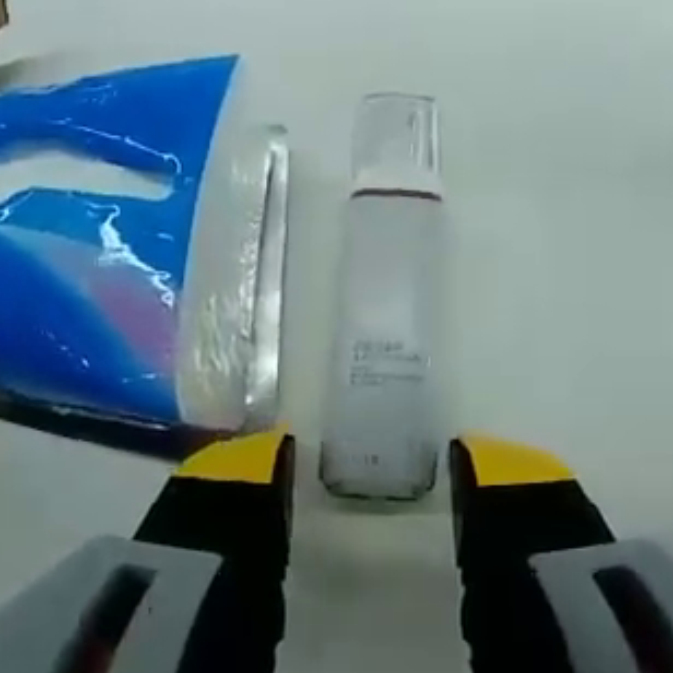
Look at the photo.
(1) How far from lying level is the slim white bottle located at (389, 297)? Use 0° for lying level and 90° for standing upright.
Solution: 2 degrees.
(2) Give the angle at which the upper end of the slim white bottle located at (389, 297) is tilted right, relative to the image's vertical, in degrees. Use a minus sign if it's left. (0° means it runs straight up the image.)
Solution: 4
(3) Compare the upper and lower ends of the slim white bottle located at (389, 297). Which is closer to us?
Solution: Lower.
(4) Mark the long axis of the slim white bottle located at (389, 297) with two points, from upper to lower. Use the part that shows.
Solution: (400, 95) and (374, 497)
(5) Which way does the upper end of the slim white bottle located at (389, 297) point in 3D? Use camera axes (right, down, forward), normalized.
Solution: [0.10, -0.98, 0.20]
